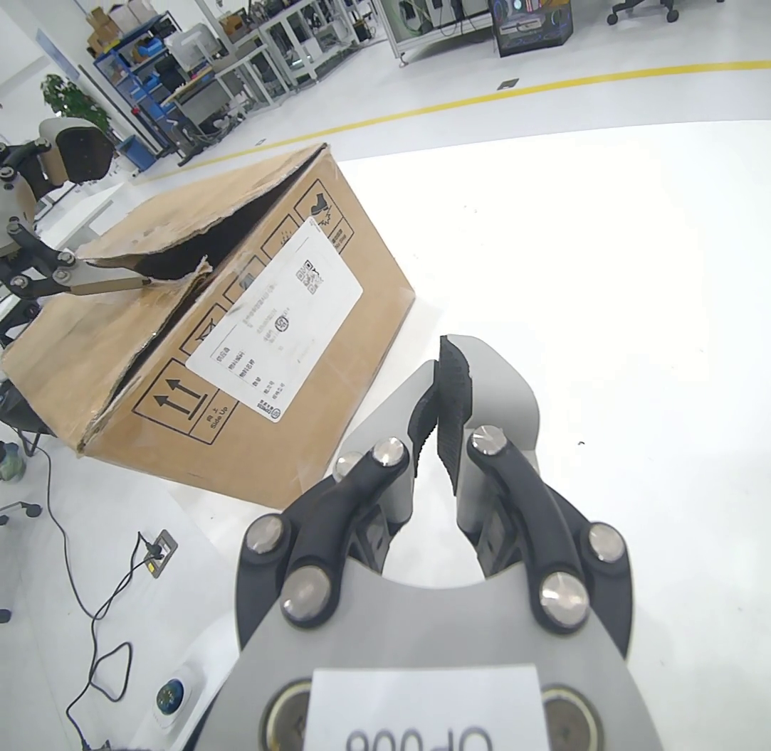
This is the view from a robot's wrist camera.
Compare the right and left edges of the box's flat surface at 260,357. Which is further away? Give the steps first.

Normal (right, down, forward): x=0.75, y=0.17, z=-0.64
Result: the right edge

